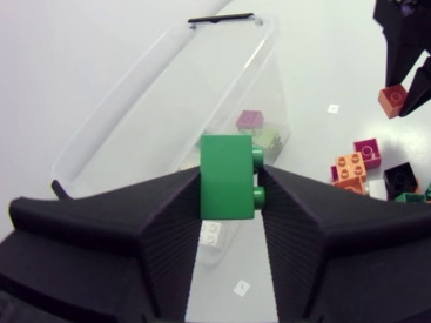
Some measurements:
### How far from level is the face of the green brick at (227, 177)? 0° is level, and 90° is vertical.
34°

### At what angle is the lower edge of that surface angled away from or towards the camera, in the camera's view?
Towards the camera by 3°

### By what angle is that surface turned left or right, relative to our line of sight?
Left by 1°

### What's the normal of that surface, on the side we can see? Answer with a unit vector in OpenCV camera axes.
(-0.06, -0.12, -0.99)

